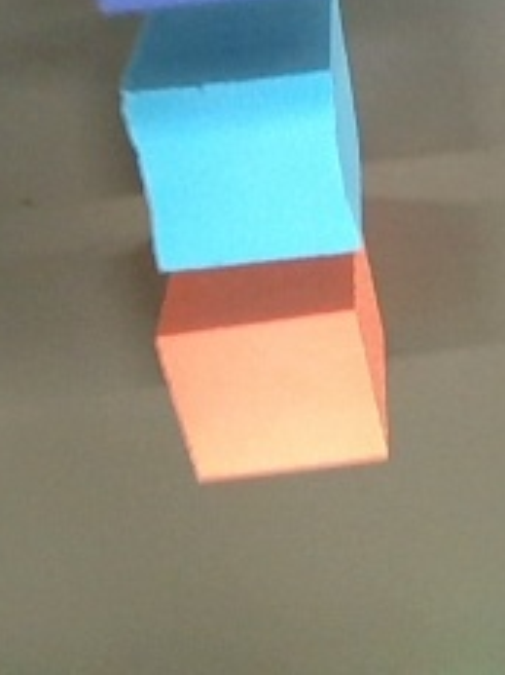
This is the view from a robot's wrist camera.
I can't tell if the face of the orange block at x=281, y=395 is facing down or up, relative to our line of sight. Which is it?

down

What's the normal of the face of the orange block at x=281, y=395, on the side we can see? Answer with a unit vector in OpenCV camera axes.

[-0.09, 0.63, -0.77]

